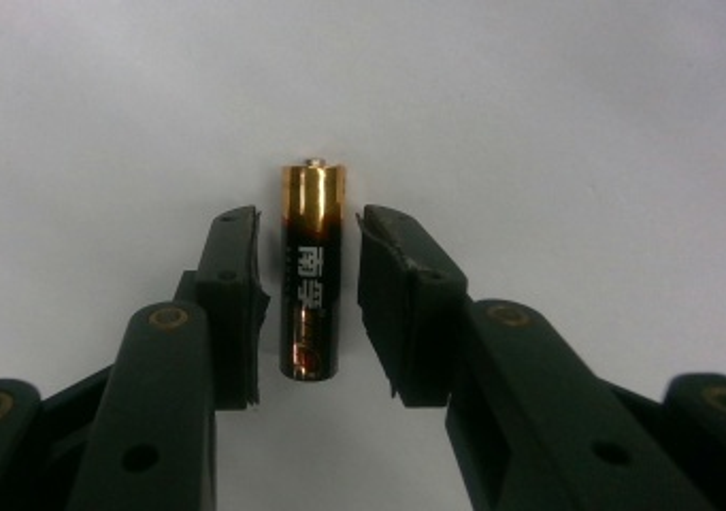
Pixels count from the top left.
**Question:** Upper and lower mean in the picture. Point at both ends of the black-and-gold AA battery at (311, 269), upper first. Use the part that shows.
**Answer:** (312, 160) and (309, 380)

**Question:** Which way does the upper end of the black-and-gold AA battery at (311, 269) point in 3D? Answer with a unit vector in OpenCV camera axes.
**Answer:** x=0.04, y=-0.98, z=-0.20

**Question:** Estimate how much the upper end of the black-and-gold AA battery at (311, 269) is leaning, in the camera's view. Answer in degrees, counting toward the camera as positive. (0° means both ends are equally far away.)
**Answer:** 14

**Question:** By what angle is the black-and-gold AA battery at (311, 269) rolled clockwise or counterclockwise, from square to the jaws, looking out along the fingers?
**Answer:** 0°

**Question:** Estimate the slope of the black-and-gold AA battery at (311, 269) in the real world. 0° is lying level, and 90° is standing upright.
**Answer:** 1°

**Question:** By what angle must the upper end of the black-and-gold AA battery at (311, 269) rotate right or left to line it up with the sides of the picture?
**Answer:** turn it 1° left

